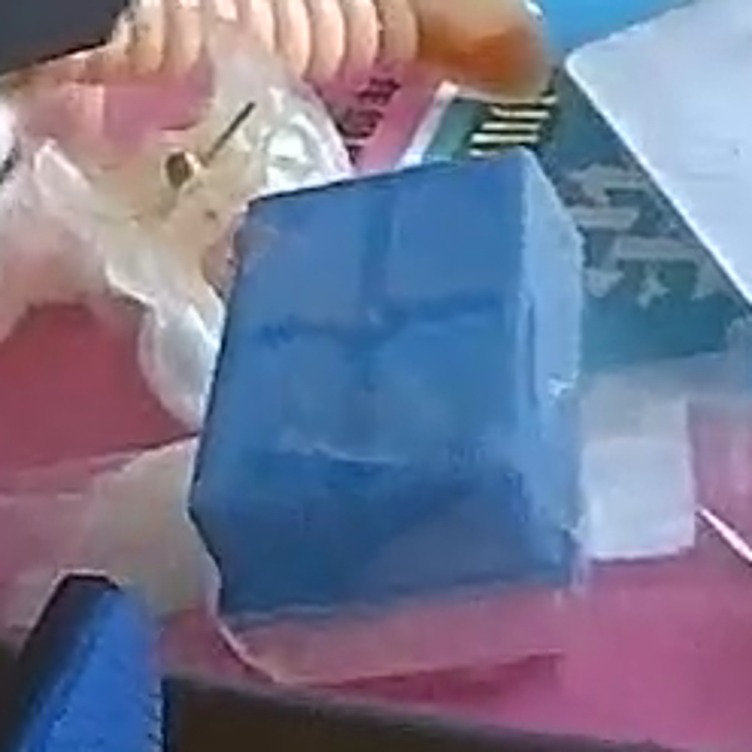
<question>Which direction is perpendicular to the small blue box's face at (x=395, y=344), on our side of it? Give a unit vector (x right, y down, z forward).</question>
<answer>(-0.31, -0.65, -0.69)</answer>
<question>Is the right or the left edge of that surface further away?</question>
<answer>Left.</answer>
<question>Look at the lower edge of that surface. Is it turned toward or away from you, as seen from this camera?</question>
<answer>Toward.</answer>
